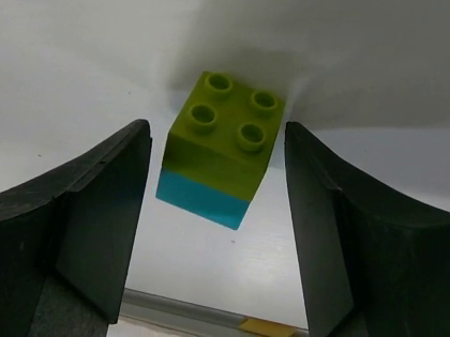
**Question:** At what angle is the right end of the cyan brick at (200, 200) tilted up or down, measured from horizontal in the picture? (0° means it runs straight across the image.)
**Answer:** down by 22 degrees

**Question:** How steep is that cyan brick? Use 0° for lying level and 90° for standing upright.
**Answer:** 1 degree

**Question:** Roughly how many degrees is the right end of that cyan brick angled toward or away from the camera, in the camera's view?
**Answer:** 0 degrees

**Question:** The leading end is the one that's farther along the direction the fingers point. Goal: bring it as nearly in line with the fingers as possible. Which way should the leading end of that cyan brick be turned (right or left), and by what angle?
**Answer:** turn it right by 72 degrees

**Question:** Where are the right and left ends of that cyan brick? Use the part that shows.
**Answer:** (244, 218) and (156, 182)

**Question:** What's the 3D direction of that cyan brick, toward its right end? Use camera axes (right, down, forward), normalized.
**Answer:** [0.93, 0.37, 0.03]

